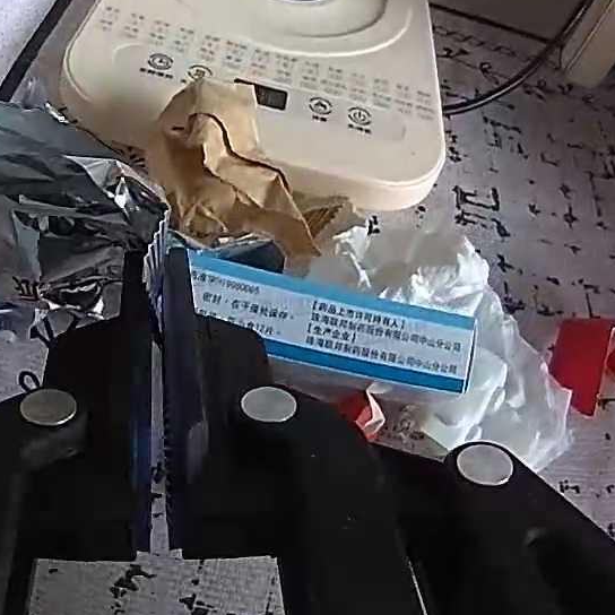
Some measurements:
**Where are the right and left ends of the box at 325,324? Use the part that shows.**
473,367 and 176,275

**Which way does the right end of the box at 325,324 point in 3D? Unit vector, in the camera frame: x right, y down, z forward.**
x=0.93, y=0.31, z=0.18

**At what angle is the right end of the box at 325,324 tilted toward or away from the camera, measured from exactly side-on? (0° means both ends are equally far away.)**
13° away

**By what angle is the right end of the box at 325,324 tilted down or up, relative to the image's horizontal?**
17° down

